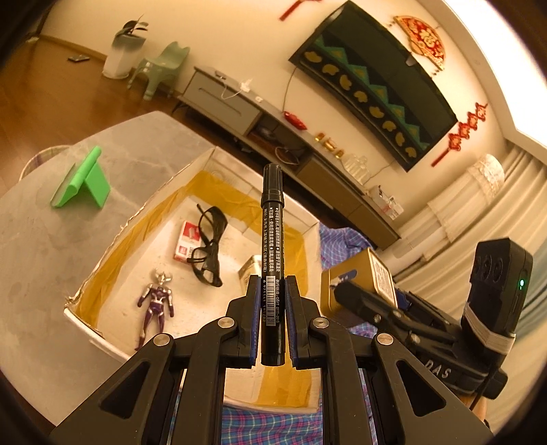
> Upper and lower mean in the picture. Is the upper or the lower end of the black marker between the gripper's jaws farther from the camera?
The upper end
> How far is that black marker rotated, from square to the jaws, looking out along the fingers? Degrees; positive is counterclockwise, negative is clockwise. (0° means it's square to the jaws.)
0
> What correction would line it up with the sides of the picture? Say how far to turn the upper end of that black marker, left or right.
0 degrees
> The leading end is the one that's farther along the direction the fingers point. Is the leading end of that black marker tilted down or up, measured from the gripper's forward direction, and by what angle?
Up by 51 degrees
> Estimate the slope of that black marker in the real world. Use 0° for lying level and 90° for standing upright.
18 degrees
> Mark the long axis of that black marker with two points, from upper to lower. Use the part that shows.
(272, 163) and (272, 366)
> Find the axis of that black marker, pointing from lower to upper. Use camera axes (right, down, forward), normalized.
x=-0.01, y=-0.91, z=0.42
